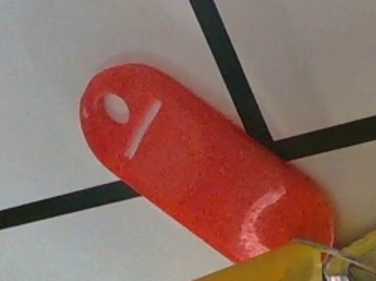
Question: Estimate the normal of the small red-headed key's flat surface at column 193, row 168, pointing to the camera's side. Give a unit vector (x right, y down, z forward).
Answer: (-0.46, 0.38, -0.80)

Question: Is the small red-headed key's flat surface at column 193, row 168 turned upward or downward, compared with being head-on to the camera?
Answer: Down.

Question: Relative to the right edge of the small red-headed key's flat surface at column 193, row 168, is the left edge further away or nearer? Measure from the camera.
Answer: Further away.

